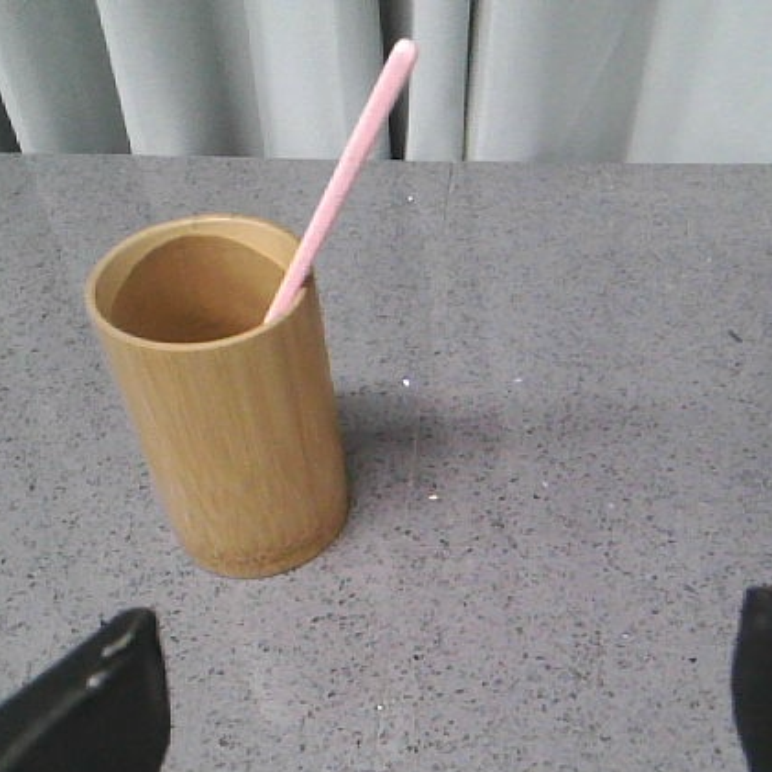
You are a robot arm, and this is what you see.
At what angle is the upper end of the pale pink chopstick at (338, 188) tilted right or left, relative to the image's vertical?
right by 26 degrees
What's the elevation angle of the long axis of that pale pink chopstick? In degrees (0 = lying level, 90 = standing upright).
61 degrees
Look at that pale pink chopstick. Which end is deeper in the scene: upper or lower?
the lower end
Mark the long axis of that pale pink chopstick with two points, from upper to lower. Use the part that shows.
(411, 41) and (270, 326)
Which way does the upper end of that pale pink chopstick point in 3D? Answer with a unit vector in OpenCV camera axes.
(0.42, -0.64, -0.65)
